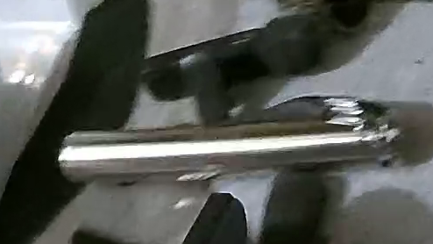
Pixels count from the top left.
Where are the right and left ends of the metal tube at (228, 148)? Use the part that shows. (399, 127) and (59, 163)
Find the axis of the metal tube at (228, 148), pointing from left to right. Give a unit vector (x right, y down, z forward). (0.94, -0.11, -0.32)
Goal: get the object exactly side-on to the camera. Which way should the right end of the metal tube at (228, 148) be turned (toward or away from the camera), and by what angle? Turn it 20 deg away from the camera
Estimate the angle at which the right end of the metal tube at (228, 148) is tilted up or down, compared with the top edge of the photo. 6 deg up
